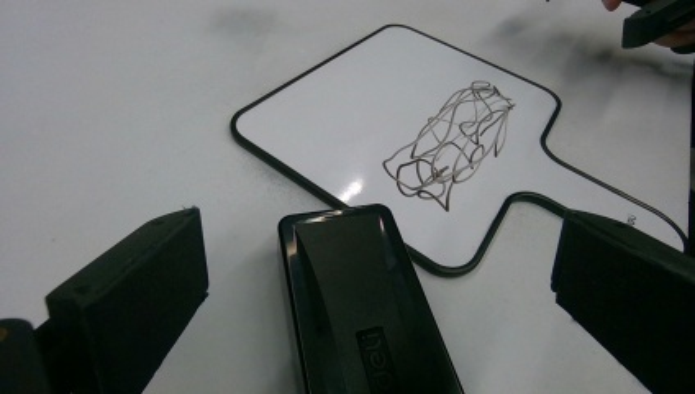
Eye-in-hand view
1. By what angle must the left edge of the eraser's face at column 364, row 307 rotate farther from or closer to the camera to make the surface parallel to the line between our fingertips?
Turn it farther from the camera by 7 degrees
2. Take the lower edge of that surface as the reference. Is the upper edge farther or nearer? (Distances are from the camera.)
Farther
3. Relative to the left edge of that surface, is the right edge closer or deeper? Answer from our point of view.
Deeper
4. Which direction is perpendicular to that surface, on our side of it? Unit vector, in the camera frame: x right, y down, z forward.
x=0.12, y=-0.62, z=-0.77
